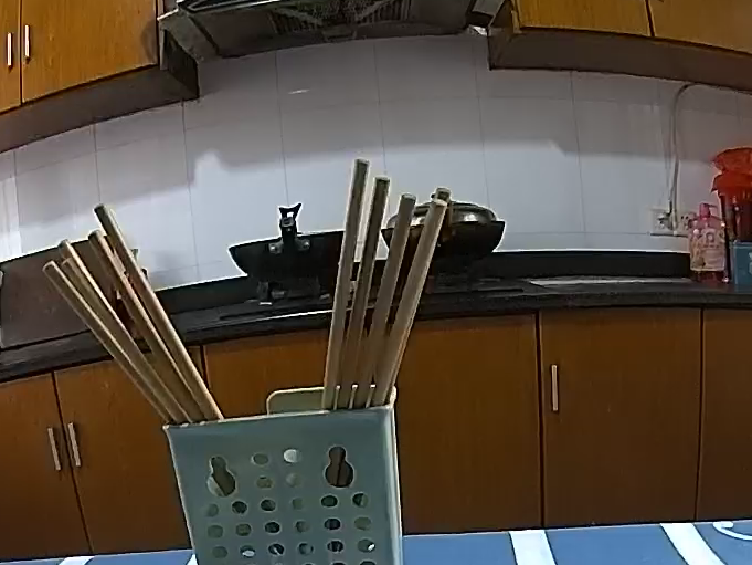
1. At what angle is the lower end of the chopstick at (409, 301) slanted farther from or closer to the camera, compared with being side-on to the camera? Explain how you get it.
Ends: lower (377, 407); upper (442, 197)
Axis, upper to lower (right, down, forward): [-0.23, 0.89, 0.39]
Result: farther by 25°
